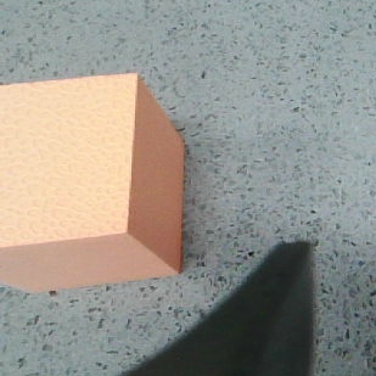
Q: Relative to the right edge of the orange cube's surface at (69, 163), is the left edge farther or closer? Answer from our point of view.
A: Farther.
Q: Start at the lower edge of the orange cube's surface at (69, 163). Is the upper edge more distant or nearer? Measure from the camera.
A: More distant.
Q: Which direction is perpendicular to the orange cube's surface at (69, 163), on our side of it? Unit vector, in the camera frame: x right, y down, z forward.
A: x=-0.24, y=-0.37, z=-0.90
